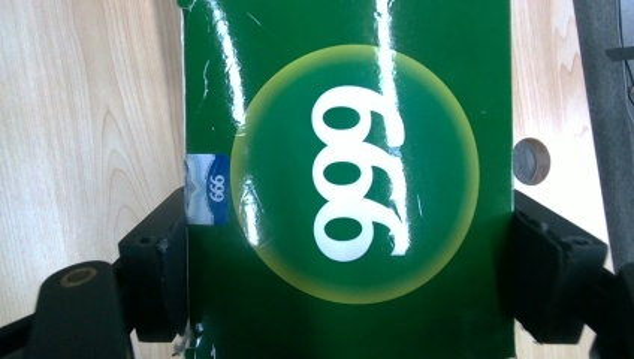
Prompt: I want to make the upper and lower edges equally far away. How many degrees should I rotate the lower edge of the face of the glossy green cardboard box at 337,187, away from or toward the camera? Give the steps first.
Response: Normal (right, down, forward): [0.02, 0.04, -1.00]
Result: Turn it 4° toward the camera

